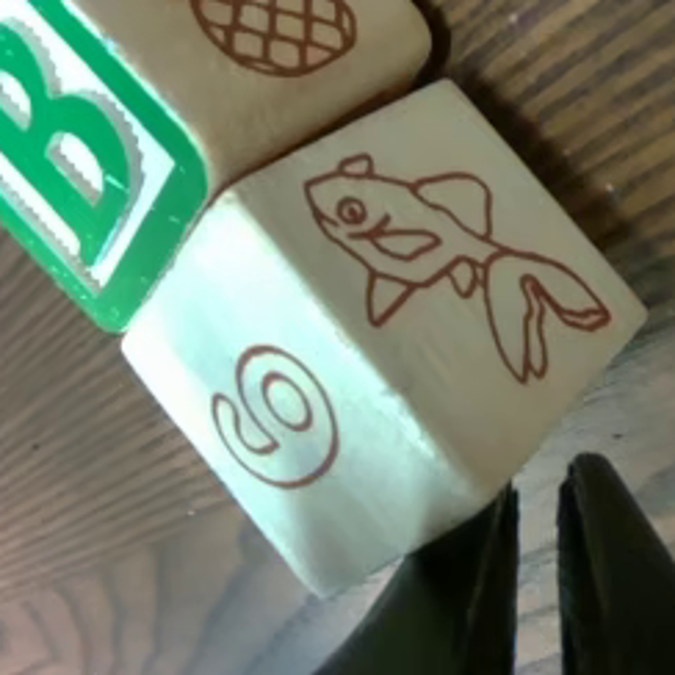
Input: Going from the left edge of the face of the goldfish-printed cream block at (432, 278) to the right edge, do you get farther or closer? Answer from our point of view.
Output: Farther.
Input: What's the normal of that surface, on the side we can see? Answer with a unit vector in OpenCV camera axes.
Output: x=0.38, y=-0.35, z=-0.85
